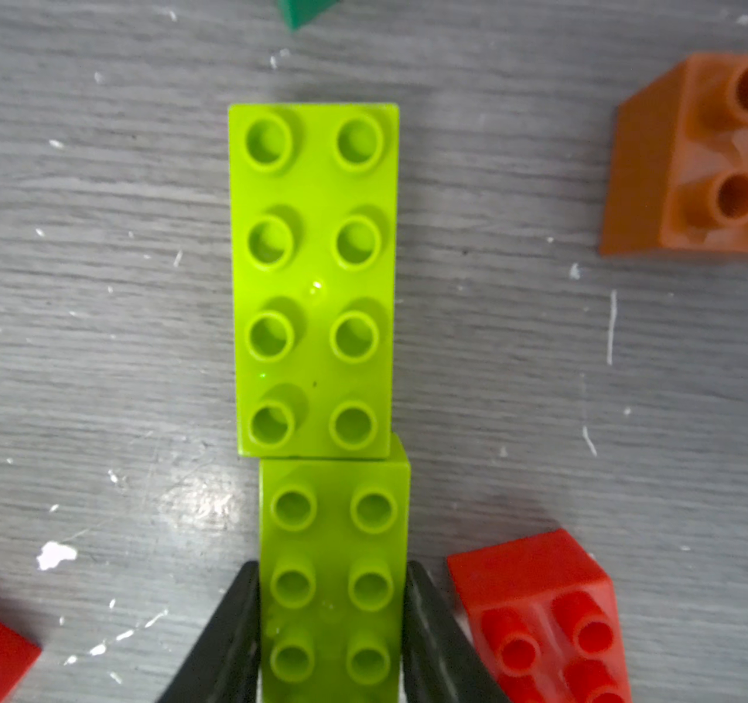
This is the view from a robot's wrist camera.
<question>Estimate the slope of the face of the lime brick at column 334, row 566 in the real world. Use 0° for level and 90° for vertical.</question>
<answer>4 degrees</answer>
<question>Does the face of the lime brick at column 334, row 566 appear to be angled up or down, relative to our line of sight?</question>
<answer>Down</answer>
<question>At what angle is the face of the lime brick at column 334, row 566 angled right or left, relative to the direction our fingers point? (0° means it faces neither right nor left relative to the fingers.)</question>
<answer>2 degrees right</answer>
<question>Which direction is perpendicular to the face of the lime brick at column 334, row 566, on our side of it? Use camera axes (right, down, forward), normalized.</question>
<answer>(0.12, 0.10, -0.99)</answer>
